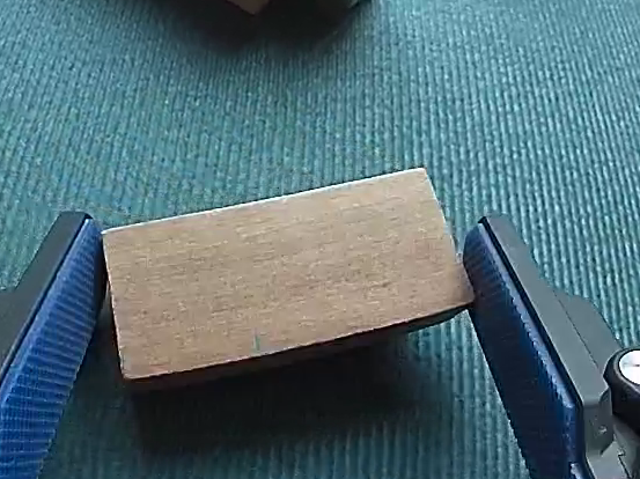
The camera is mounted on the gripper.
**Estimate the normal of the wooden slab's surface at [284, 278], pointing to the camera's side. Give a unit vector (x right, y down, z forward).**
x=0.07, y=-0.44, z=-0.90

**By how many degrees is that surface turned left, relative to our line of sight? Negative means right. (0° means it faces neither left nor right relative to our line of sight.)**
-2

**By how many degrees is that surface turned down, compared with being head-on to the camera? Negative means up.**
-23

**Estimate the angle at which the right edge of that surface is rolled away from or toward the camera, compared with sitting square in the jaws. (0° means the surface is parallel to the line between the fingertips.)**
away from the camera by 1 degree

